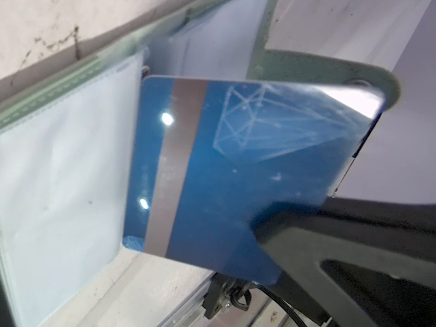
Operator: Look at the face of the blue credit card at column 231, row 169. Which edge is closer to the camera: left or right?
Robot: the left edge
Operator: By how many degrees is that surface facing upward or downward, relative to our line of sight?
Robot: 37 degrees downward
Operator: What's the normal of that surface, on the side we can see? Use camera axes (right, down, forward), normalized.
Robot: x=0.21, y=0.57, z=-0.79
